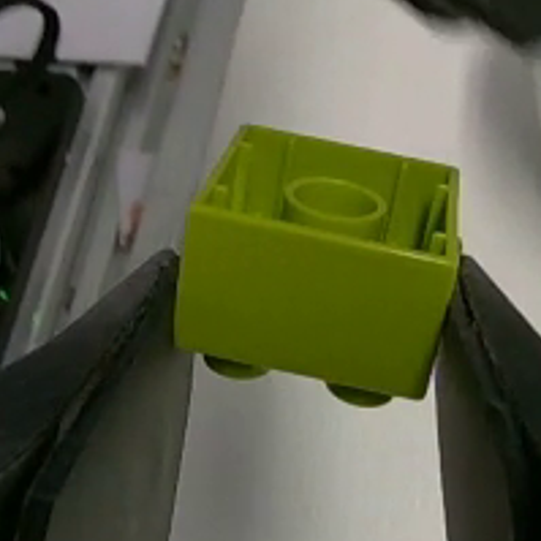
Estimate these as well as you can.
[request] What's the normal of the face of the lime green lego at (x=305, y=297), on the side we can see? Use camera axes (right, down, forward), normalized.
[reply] (-0.20, 0.49, -0.85)
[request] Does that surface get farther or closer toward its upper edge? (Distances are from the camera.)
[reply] closer
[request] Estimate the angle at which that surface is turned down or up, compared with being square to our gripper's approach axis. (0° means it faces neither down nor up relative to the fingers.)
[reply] 27° up
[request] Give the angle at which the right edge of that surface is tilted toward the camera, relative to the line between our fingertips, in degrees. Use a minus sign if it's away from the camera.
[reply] 7
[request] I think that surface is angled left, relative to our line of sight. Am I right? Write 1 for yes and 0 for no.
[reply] 1
